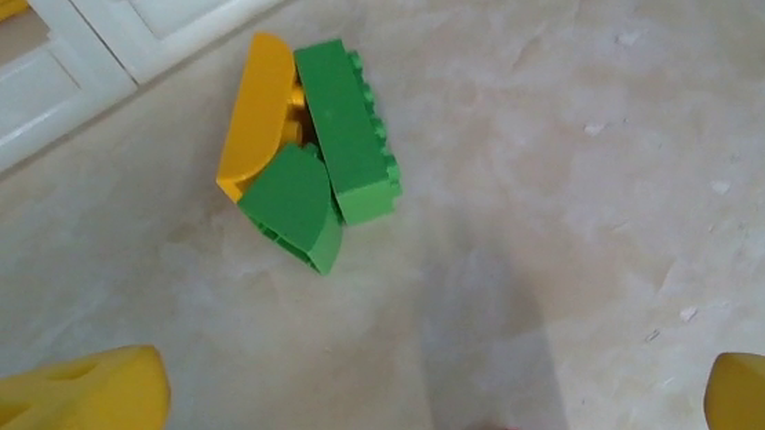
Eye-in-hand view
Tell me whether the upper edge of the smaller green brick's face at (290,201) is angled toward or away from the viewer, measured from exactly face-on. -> Away.
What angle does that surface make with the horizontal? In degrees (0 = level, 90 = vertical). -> 1 degree.
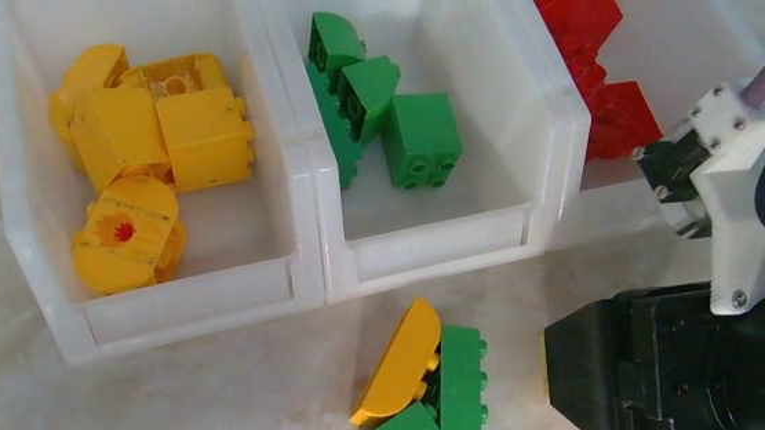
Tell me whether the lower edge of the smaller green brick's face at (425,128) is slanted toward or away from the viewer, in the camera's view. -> Toward.
